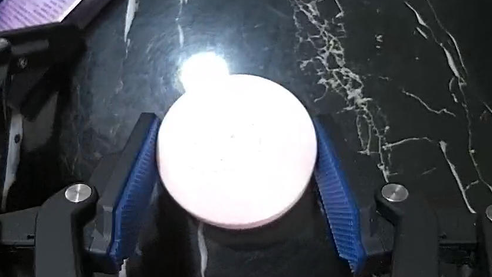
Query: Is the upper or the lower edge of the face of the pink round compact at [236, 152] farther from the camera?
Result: upper
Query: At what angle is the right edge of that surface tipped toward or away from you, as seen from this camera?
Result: toward by 5 degrees
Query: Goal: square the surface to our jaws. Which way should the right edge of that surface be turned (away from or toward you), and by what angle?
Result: turn it away from me by 5 degrees
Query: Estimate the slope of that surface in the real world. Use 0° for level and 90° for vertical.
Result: 2 degrees
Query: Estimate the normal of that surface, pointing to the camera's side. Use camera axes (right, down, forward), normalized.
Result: [-0.06, -0.32, -0.95]
